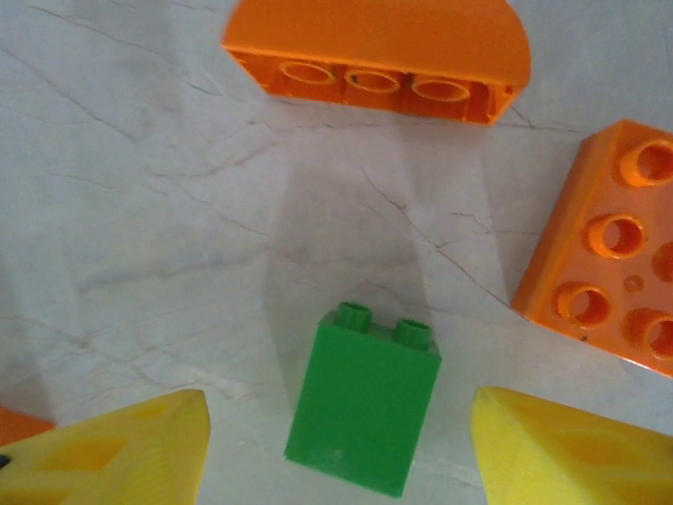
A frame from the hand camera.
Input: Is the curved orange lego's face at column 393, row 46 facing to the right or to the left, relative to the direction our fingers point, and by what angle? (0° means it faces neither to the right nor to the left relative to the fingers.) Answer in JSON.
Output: {"direction": "left", "degrees": 10}
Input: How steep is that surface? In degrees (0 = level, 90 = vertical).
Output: 1°
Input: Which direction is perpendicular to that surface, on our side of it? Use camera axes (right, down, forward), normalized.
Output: x=-0.15, y=0.06, z=-0.99
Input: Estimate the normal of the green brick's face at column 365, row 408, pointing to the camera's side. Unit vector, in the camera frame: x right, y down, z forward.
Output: x=-0.17, y=0.05, z=-0.98
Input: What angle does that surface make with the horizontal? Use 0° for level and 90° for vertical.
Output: 1°
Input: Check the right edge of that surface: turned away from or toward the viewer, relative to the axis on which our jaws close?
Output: toward
